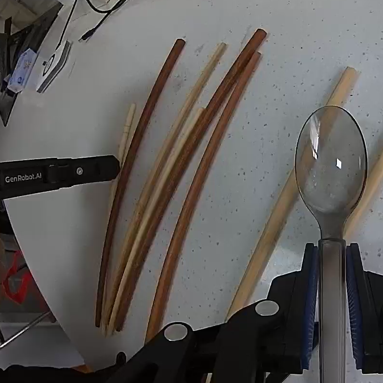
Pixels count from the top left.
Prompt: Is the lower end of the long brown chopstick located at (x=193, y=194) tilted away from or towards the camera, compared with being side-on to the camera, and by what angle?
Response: Away from the camera by 7 degrees.

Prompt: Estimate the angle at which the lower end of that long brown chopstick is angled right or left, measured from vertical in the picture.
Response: Left by 20 degrees.

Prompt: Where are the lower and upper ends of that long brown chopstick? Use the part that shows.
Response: (x=151, y=343) and (x=258, y=52)

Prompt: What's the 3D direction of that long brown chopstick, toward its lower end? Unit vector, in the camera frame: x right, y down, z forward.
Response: (-0.36, 0.93, 0.09)

